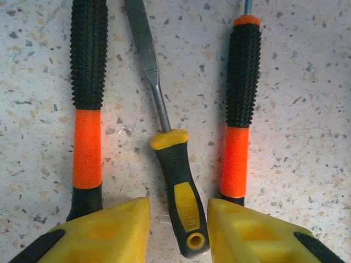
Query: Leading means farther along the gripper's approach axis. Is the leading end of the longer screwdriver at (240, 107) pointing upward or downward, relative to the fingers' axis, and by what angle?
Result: upward by 73 degrees
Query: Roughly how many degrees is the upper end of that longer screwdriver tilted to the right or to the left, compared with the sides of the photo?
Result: to the right by 5 degrees
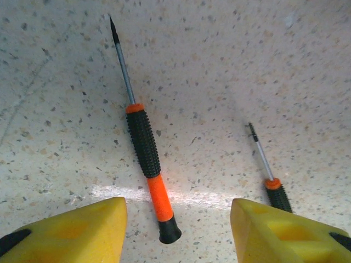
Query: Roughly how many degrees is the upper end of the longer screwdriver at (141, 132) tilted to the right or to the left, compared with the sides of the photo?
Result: to the left by 15 degrees
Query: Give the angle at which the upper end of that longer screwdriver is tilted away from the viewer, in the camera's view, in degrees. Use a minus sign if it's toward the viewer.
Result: -8
